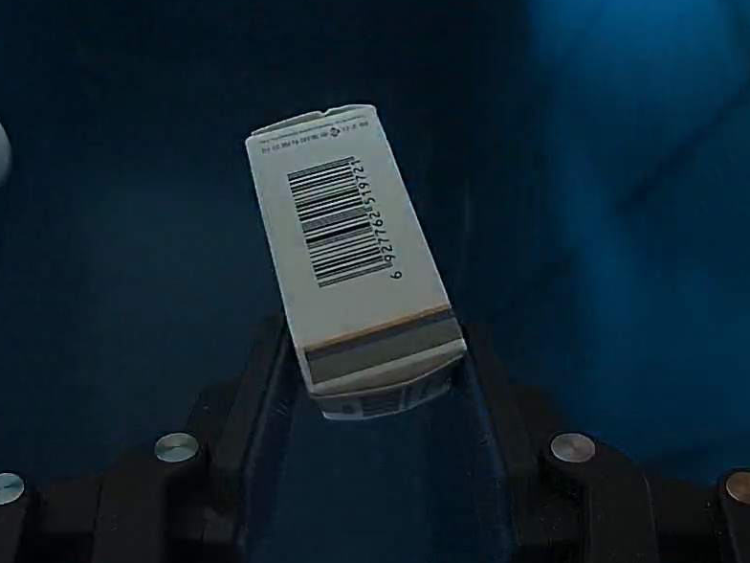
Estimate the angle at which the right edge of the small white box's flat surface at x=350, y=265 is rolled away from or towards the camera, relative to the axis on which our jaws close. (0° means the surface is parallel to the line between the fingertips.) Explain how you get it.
Normal (right, down, forward): x=0.01, y=-0.37, z=-0.93
Line between the fingertips: x=1.00, y=0.00, z=0.01
Result: 0°
